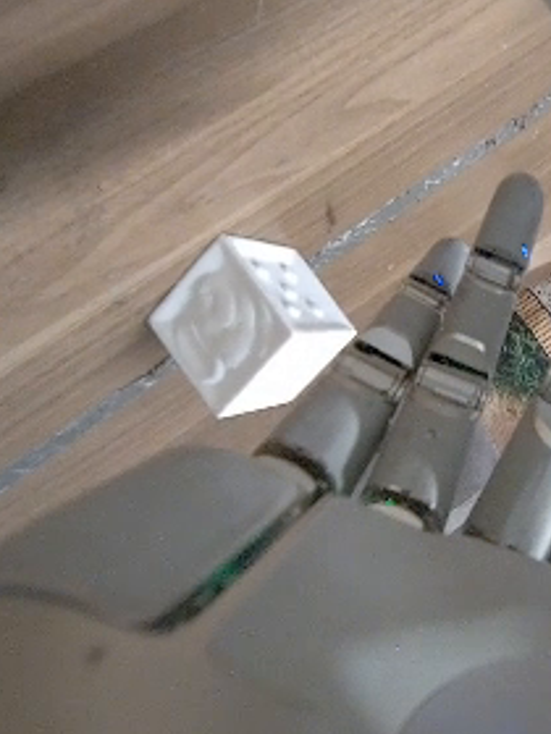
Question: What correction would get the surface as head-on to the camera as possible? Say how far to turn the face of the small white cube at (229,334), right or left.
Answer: Turn it 38° right.

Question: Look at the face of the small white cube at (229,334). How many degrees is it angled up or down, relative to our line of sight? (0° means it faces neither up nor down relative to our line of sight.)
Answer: 0°.

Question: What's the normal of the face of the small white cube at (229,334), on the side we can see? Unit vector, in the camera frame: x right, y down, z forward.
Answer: [-0.57, 0.04, -0.82]

